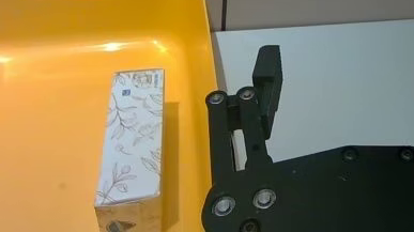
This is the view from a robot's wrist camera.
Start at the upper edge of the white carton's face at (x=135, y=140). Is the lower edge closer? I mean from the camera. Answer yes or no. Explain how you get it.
Normal (right, down, forward): (-0.01, -0.56, -0.83)
Result: Yes.
